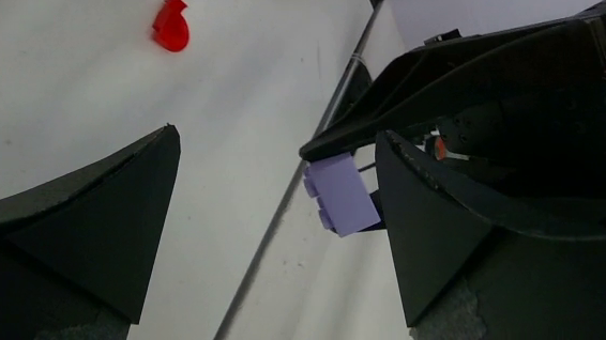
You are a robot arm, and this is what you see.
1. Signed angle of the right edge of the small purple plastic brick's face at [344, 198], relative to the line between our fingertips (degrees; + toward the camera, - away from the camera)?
1
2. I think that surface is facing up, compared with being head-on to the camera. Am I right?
no
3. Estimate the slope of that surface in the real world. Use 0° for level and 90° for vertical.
58 deg
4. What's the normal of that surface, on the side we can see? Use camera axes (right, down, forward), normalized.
(0.00, 0.32, -0.95)
